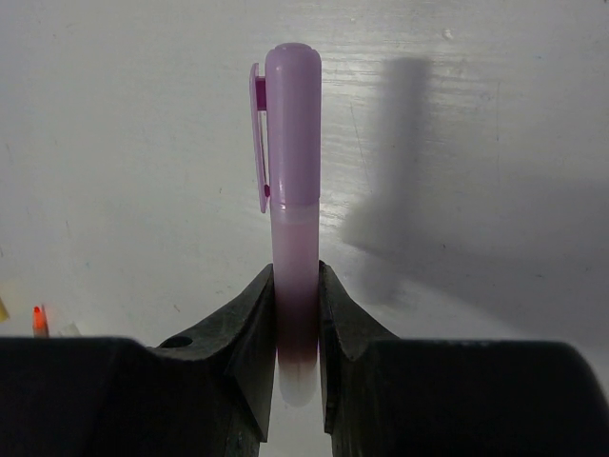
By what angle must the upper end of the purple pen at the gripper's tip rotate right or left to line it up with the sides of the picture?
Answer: turn it right by 2°
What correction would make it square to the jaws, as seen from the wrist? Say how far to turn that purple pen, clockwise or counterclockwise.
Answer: 0°
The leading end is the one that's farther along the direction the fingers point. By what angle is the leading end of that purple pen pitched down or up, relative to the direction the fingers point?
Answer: up by 66°
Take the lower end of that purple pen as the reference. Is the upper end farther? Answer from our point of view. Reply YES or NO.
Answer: NO
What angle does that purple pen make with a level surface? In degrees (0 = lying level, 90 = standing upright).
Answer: 4°
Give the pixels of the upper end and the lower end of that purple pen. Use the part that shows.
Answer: 288,44 and 299,403
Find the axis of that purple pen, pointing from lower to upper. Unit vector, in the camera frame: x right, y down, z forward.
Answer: x=-0.02, y=-0.90, z=-0.44
